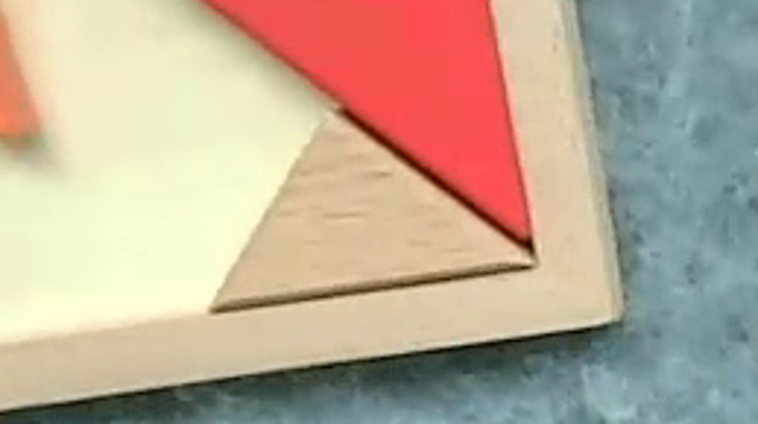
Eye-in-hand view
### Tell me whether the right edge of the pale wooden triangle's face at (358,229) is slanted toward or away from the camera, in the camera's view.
toward the camera

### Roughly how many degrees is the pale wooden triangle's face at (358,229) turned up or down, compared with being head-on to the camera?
9 deg down

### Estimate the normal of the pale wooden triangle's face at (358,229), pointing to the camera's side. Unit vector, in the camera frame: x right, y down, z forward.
(-0.39, 0.12, -0.91)

